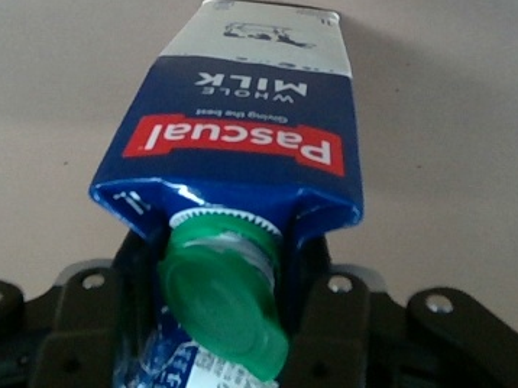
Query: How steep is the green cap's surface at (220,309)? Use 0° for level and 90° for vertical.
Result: 17 degrees
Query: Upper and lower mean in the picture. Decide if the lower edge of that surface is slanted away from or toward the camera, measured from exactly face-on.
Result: away
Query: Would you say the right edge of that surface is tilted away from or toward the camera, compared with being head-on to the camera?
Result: toward
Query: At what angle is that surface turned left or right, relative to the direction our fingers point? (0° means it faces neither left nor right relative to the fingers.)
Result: 18 degrees left
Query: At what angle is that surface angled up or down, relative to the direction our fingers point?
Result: 4 degrees down
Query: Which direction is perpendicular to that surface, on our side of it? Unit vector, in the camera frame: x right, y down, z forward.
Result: [-0.32, 0.39, -0.86]
